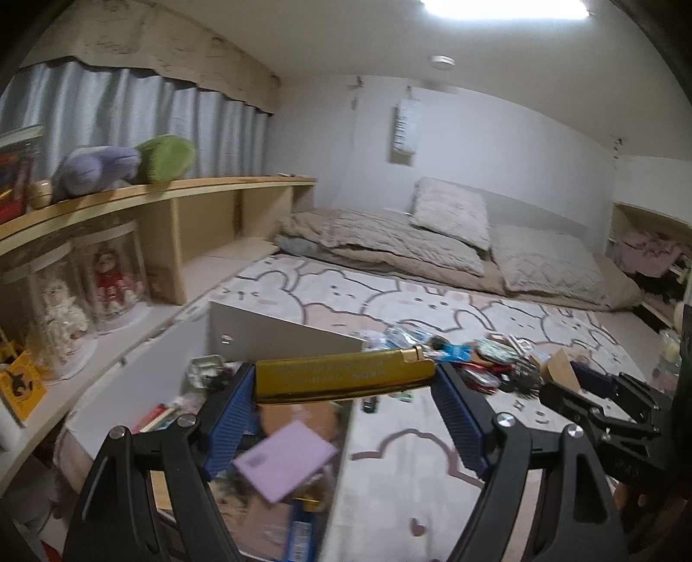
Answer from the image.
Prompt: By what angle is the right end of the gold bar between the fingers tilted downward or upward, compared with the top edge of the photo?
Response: 7° upward.

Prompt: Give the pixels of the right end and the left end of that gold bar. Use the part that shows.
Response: [434, 363] and [254, 384]

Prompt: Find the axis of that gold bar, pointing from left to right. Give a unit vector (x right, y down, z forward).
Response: [0.99, -0.12, 0.03]

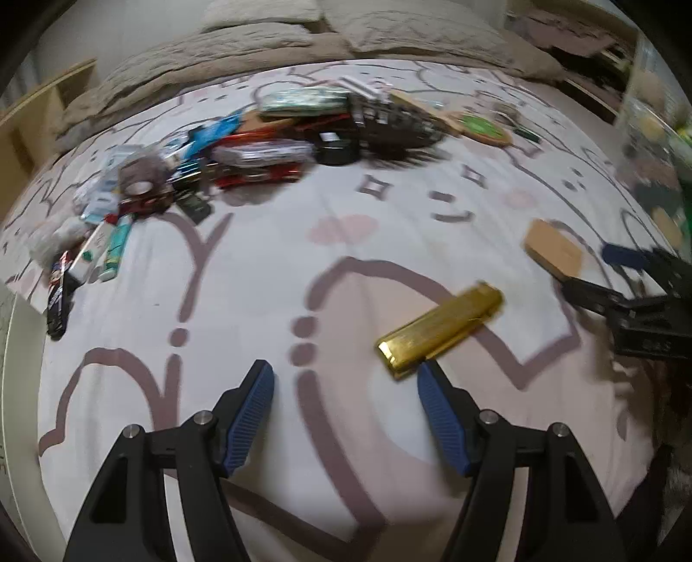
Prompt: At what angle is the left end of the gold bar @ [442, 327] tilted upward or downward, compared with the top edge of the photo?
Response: 32° downward.

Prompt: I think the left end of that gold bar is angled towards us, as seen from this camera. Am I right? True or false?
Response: True.

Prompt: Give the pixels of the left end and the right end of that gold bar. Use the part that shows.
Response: [383, 362] and [500, 289]

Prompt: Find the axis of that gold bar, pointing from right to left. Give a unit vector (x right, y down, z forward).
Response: [-0.88, 0.39, -0.27]

